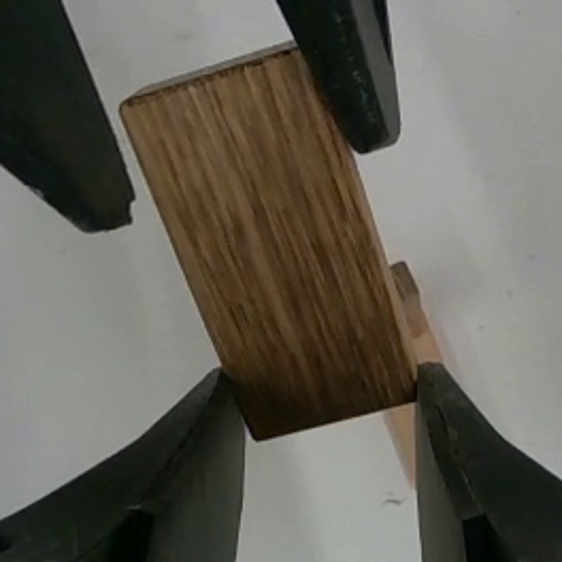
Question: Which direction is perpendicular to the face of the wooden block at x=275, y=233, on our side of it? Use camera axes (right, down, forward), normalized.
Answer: (-0.10, 0.33, -0.94)

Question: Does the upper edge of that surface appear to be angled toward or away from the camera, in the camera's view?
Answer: Toward.

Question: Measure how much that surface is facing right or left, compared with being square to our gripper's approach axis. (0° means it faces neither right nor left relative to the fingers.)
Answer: 1 degree left.

